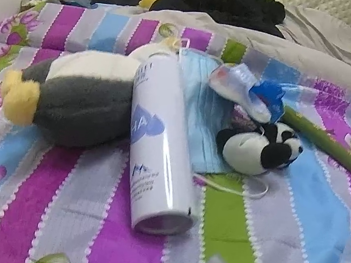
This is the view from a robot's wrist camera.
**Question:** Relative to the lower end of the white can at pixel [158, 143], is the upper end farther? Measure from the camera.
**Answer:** Yes.

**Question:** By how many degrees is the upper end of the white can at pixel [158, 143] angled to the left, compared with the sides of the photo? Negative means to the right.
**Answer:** 3

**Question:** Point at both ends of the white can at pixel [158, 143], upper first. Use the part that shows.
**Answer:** [156, 52] and [166, 234]

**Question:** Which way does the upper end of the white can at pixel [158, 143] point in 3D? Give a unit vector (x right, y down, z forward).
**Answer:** [-0.08, -0.78, 0.62]

